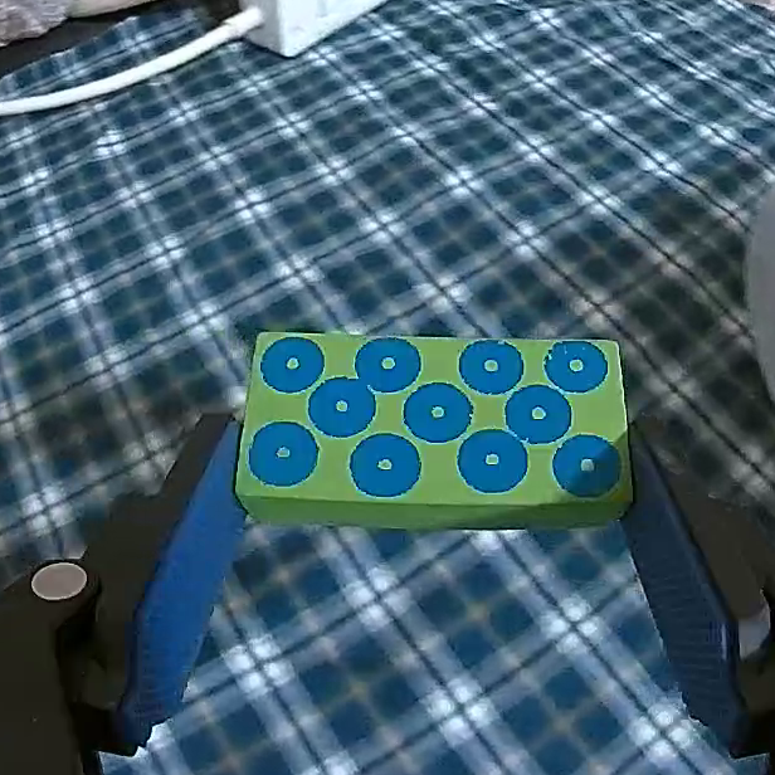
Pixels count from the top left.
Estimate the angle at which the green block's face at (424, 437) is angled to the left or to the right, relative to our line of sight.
0 degrees
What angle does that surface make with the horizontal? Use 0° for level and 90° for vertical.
7 degrees
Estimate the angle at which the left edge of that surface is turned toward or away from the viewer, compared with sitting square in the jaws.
0 degrees
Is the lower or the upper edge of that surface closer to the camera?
the lower edge
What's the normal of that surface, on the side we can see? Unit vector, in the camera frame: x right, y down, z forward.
(-0.04, -0.44, -0.90)
